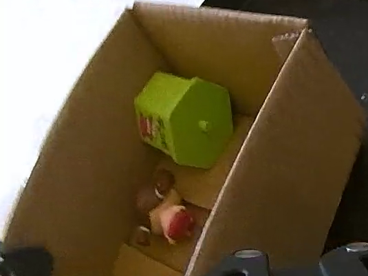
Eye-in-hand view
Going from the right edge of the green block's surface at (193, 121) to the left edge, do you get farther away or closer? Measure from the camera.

closer

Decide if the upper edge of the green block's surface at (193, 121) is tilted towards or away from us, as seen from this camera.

towards us

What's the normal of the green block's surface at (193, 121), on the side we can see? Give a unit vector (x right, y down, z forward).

(0.52, 0.21, -0.83)

